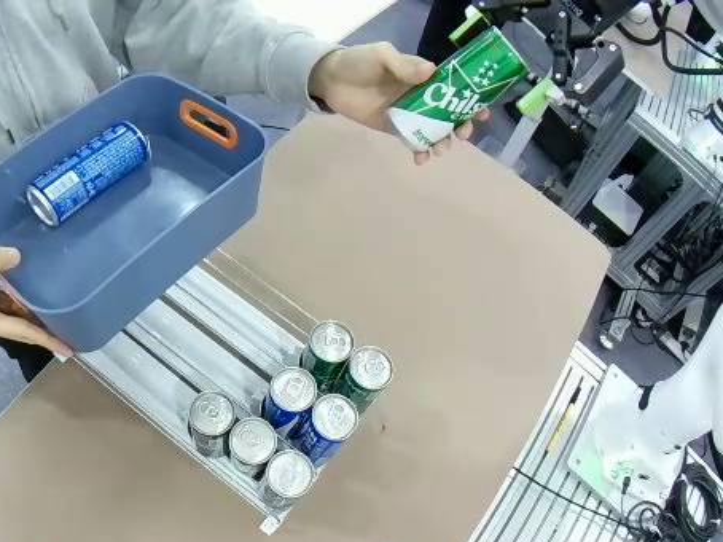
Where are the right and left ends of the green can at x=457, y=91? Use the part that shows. x=513, y=47 and x=400, y=136
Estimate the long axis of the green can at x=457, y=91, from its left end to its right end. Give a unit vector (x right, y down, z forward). (0.75, -0.53, -0.40)
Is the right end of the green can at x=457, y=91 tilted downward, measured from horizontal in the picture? no
